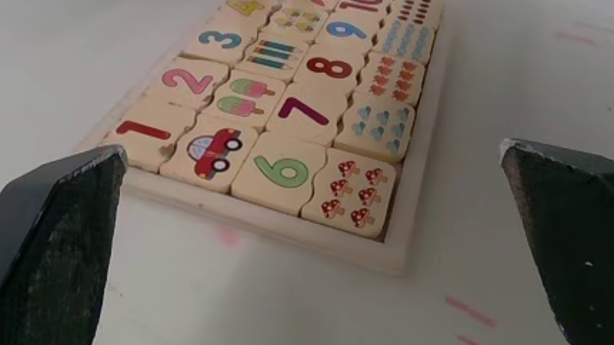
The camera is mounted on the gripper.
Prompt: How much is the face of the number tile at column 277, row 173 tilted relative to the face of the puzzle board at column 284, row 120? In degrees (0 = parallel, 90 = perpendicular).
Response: 1°

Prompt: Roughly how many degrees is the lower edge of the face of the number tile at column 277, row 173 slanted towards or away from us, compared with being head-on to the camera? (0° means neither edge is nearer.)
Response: Towards us by 44°

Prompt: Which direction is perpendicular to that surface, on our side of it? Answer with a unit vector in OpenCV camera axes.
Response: x=0.11, y=-0.69, z=-0.71

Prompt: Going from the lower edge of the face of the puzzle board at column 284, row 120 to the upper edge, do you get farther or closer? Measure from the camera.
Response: Farther

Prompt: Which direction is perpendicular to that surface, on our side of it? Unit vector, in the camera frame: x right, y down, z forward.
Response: x=0.10, y=-0.71, z=-0.70

